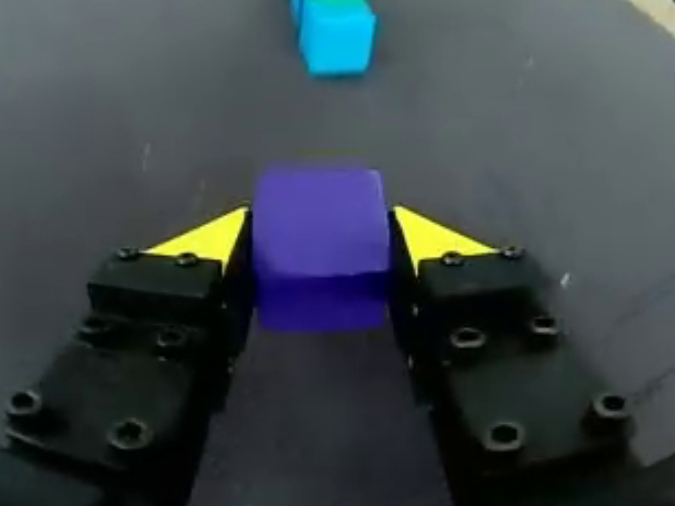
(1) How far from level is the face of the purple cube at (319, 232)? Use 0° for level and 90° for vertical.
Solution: 9 deg
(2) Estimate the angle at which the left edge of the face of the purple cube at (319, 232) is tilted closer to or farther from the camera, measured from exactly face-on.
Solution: Closer by 4 deg
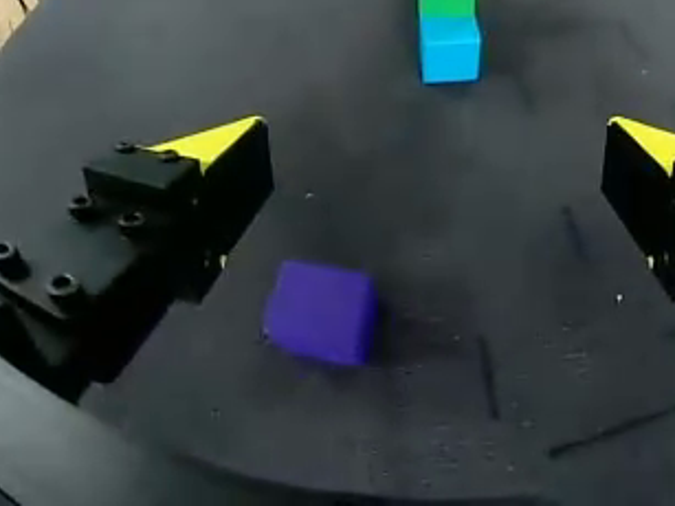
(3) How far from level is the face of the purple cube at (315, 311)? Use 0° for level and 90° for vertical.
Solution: 2 deg
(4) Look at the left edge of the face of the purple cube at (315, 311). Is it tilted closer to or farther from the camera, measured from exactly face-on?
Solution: Farther
